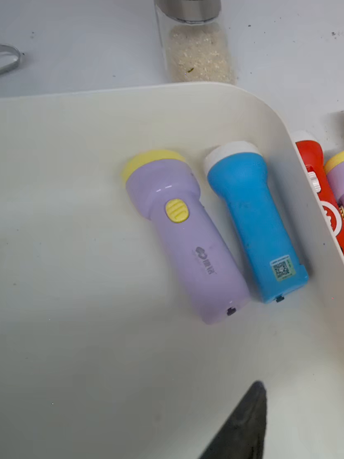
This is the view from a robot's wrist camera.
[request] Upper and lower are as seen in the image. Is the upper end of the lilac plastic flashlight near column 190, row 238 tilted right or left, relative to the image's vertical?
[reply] Left
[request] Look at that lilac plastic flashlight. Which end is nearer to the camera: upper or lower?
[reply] The lower end
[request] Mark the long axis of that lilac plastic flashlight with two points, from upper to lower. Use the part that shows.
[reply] column 144, row 152 and column 231, row 314
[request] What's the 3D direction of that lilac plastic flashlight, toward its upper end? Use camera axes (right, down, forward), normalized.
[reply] [-0.40, -0.81, 0.43]
